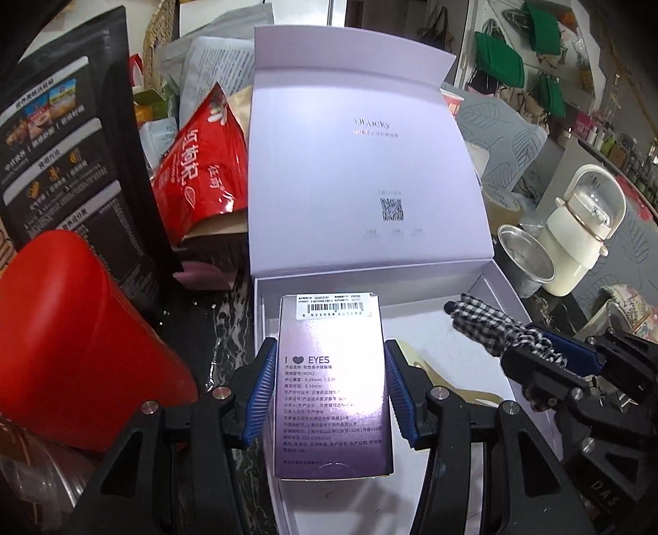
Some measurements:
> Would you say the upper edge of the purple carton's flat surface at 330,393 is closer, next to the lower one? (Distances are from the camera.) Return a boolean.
false
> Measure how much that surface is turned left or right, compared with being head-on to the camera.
0 degrees
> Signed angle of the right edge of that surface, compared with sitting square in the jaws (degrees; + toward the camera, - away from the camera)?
1
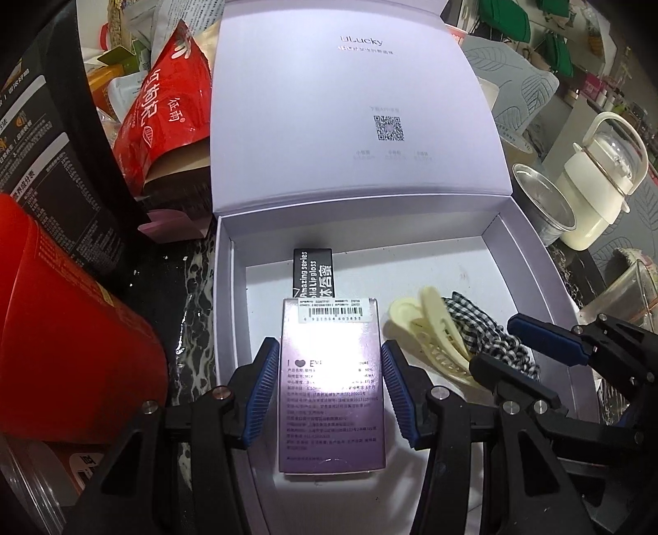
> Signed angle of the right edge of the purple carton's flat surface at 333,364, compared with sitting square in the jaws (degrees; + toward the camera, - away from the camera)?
-5
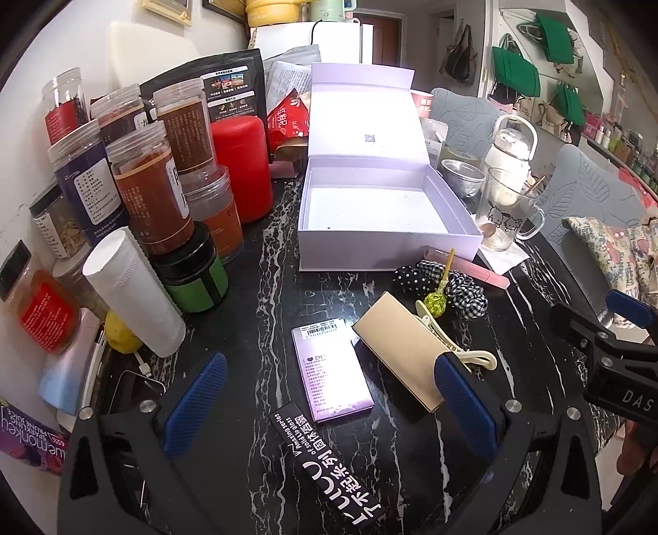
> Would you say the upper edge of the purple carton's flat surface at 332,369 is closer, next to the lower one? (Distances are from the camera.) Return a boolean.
false
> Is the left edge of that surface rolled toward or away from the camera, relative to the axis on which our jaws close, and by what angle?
1 degree away from the camera
